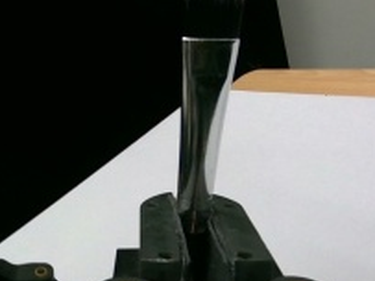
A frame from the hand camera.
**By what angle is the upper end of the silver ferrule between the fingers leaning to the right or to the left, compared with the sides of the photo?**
to the right by 5 degrees

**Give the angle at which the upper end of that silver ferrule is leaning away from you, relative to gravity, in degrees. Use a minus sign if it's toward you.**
1

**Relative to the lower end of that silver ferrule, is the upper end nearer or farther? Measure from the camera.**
nearer

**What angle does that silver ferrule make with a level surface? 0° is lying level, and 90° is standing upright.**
65 degrees

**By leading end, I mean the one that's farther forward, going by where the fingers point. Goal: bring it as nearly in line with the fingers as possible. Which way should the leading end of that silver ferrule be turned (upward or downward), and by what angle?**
turn it upward by 75 degrees

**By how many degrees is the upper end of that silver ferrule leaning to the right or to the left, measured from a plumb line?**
to the right by 25 degrees

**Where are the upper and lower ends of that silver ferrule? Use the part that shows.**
column 211, row 38 and column 193, row 232

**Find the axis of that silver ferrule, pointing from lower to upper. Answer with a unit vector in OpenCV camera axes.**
(0.06, -0.92, -0.40)

